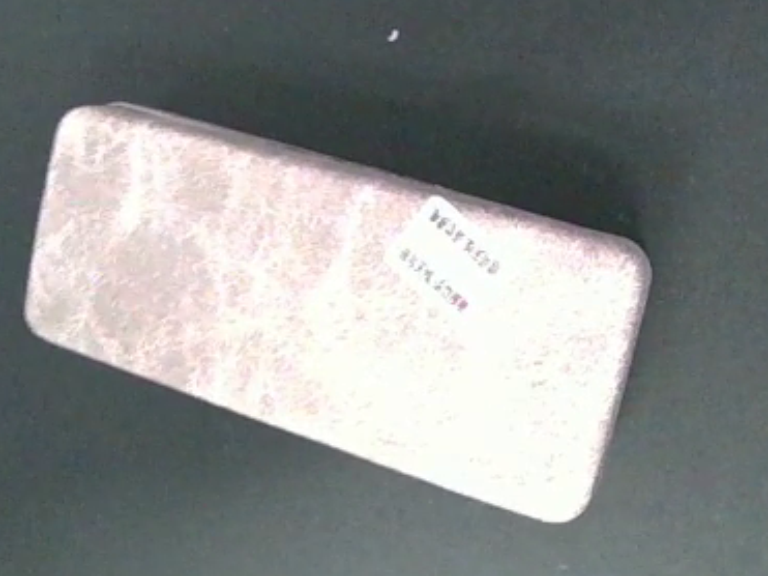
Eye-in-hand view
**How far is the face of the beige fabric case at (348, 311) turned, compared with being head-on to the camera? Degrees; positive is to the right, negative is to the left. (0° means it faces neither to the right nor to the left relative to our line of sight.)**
-23

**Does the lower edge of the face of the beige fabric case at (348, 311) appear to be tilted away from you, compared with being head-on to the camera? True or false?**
true

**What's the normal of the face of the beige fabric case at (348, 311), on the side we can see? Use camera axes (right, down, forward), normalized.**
[-0.35, 0.12, -0.93]

